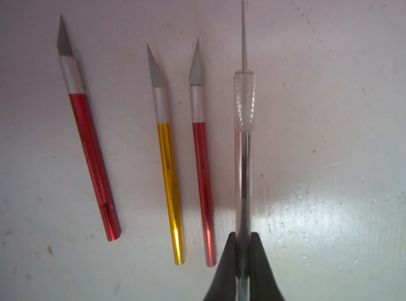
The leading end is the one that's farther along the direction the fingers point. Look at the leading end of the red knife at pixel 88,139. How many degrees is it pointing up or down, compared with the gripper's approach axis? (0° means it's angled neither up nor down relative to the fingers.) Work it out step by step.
Ends: upper 55,14; lower 116,239
Axis, lower to upper (right, down, forward): (-0.17, -0.97, -0.15)
Fingers: (0.20, -0.46, 0.86)
Result: Up by 73 degrees.
